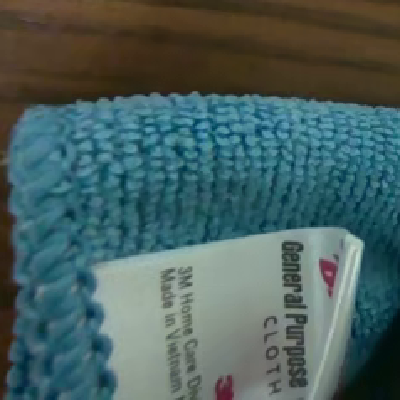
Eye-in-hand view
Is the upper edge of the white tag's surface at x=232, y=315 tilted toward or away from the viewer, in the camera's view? toward
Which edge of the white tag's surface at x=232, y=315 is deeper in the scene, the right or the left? right
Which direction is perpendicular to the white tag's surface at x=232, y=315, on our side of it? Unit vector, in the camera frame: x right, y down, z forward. [0.08, 0.13, -0.99]
